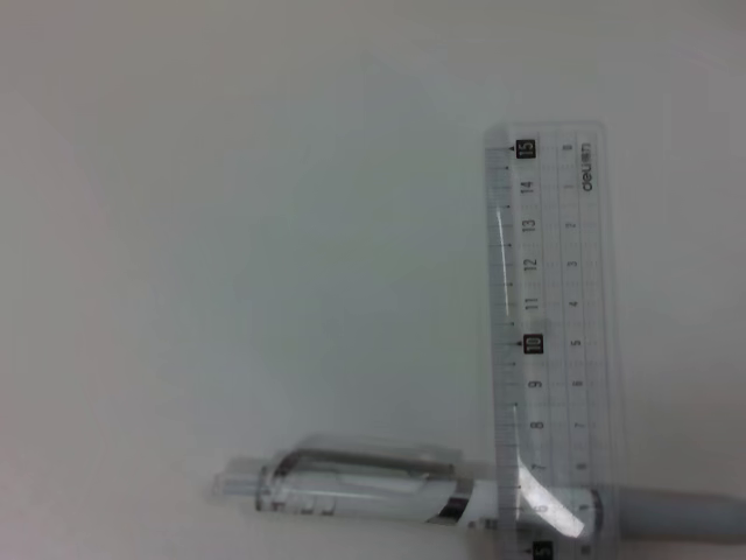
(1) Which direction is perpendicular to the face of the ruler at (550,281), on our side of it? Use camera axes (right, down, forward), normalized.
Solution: [0.04, -0.06, -1.00]
